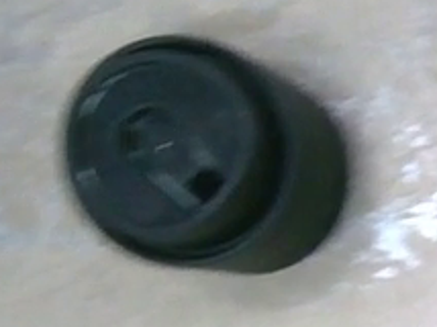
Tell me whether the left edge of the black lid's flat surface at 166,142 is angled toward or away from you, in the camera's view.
away
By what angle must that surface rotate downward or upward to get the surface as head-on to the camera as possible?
turn it down by 11°
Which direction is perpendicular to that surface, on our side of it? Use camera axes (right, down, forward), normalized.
(-0.47, -0.15, -0.87)
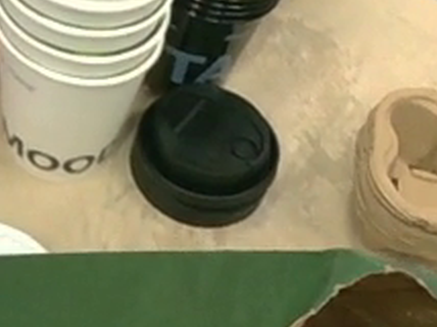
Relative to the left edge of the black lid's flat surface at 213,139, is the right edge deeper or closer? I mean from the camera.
deeper
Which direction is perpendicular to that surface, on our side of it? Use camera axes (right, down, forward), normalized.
(0.22, -0.61, -0.76)
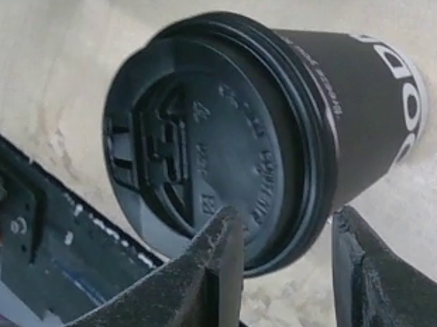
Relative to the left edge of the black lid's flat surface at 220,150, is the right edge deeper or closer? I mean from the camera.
closer
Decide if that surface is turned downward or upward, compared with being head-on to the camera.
down
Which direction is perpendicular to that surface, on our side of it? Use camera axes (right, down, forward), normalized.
(-0.69, 0.24, -0.68)
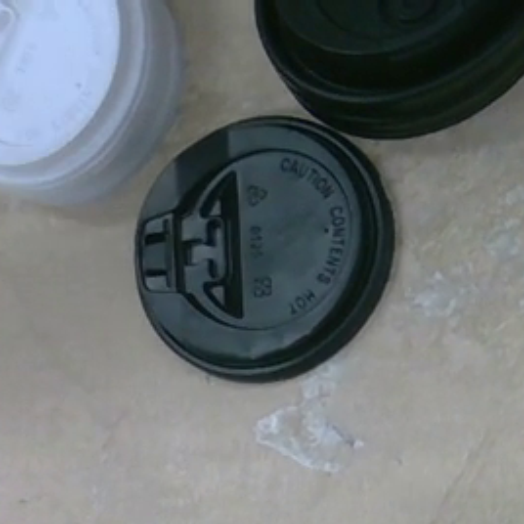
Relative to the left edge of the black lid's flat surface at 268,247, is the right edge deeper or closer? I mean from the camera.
closer
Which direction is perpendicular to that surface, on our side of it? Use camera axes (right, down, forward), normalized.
(-0.30, -0.19, -0.93)
